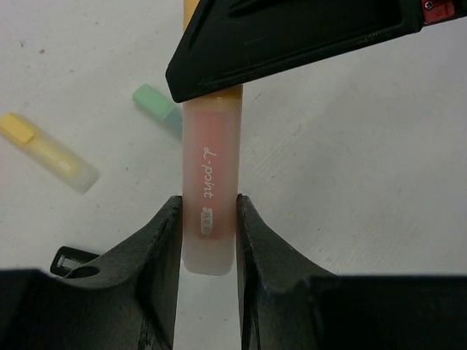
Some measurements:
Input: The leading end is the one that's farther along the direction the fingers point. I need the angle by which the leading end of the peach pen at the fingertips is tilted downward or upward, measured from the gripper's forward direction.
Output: 51 degrees up
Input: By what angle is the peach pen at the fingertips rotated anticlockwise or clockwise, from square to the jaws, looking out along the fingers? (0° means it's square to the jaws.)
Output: 3 degrees clockwise
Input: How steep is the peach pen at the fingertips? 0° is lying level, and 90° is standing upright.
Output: 33 degrees
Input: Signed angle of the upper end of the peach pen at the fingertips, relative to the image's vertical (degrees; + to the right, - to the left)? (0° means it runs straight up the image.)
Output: 2
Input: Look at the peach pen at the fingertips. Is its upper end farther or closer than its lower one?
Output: closer
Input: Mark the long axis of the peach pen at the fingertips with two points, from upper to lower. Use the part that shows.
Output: (x=213, y=84) and (x=207, y=274)
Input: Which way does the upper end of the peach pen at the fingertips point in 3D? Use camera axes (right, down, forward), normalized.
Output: [0.05, -0.97, -0.25]
